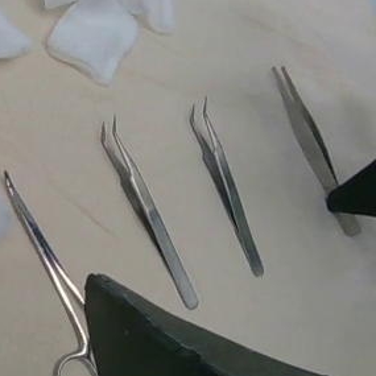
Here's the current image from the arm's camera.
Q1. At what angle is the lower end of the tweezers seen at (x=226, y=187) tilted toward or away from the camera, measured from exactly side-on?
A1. 9 degrees toward

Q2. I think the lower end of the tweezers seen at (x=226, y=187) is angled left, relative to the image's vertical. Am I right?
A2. No

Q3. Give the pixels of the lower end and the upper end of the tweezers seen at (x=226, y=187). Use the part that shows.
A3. (x=259, y=276) and (x=194, y=103)

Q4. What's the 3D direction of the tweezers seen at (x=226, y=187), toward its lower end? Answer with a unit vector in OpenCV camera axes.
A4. [0.31, 0.94, -0.17]

